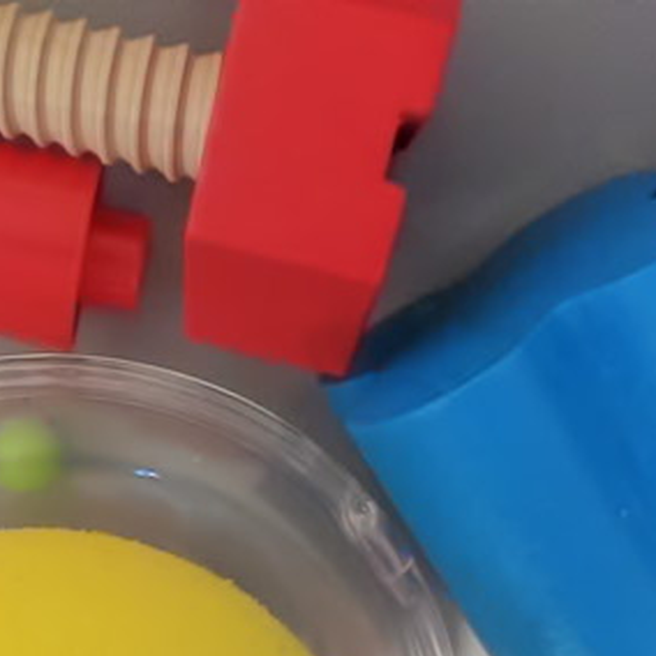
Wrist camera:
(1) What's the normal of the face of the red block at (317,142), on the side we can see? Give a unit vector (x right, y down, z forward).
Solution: (-0.06, 0.24, -0.97)
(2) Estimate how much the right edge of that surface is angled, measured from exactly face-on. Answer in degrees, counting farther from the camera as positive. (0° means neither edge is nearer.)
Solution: -4
